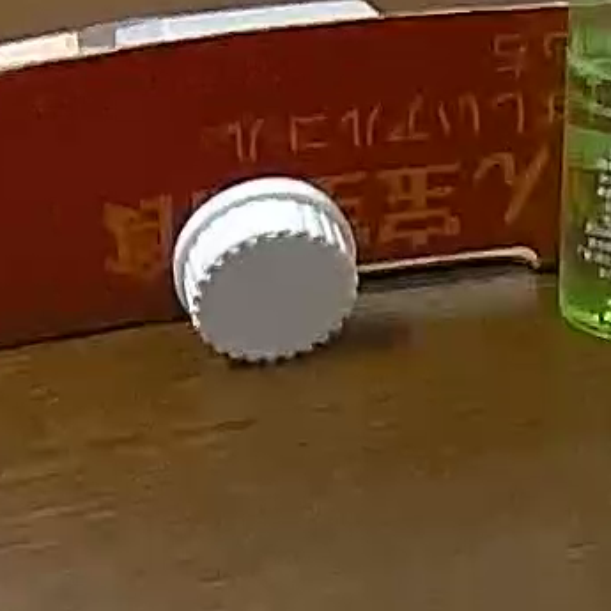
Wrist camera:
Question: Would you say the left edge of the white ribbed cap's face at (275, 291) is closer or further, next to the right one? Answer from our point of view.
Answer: Closer.

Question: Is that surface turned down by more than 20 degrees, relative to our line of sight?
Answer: Yes.

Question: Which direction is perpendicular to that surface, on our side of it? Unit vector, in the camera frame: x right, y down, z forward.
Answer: x=0.23, y=0.56, z=-0.80

